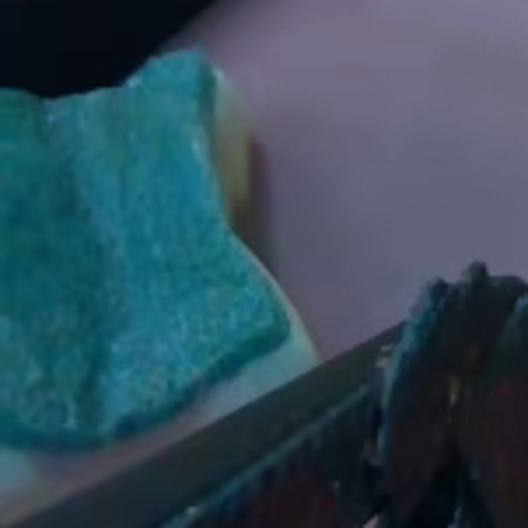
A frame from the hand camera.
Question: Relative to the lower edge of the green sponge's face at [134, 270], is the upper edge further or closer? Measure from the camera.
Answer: further

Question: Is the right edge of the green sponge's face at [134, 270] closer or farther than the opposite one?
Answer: closer

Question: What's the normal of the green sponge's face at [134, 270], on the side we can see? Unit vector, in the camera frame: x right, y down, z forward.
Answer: [-0.29, -0.61, -0.73]

